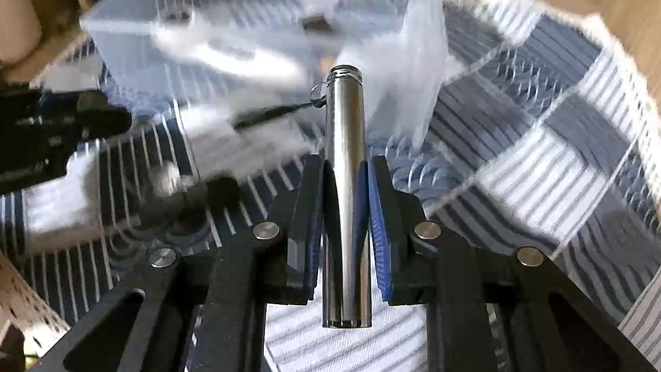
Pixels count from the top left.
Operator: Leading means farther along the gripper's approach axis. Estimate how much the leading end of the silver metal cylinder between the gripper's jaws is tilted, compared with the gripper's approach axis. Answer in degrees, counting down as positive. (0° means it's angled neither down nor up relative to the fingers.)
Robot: -38
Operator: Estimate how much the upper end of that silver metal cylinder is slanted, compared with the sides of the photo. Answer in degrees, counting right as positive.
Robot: 0
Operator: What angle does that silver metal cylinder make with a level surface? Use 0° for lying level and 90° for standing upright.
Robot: 9°
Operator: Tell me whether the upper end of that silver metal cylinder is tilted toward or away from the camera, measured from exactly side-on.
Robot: away
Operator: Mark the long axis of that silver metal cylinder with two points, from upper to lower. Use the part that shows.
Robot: (346,65) and (345,327)
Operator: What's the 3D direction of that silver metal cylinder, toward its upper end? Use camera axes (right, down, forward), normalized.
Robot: [0.02, -0.94, 0.35]
